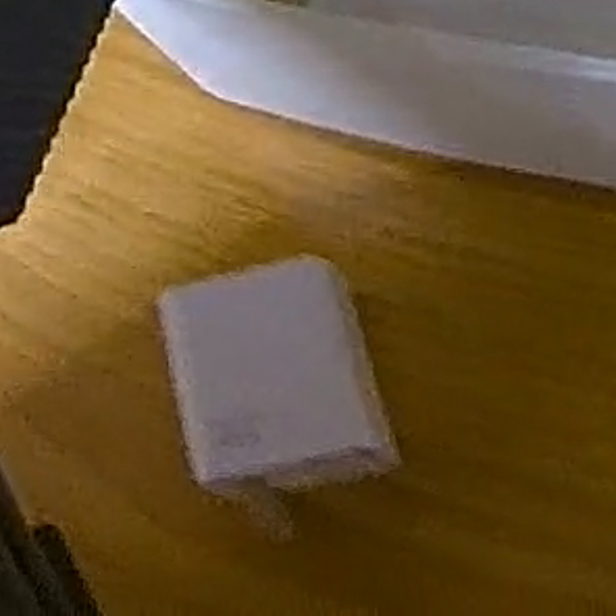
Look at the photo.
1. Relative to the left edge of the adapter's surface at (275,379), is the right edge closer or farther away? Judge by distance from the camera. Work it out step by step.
Normal (right, down, forward): [-0.29, -0.37, -0.88]
Result: closer
